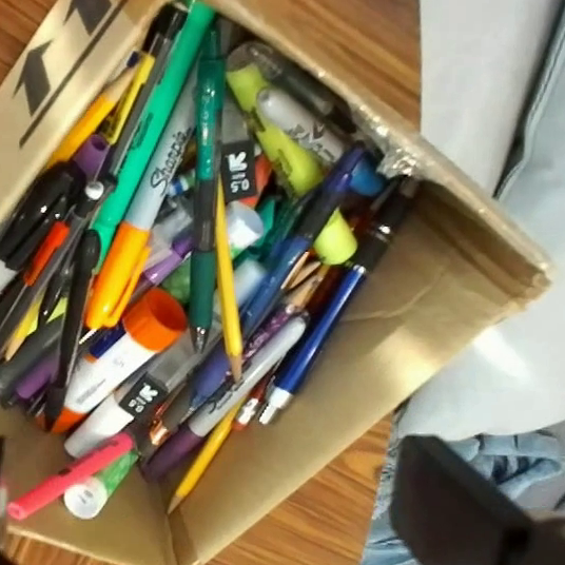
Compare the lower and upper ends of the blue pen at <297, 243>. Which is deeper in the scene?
lower

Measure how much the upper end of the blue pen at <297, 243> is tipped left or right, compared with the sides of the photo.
right by 32 deg

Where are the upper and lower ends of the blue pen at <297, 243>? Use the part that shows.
<360, 144> and <239, 334>

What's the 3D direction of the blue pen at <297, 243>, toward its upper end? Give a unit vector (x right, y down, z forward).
x=0.50, y=-0.82, z=-0.28

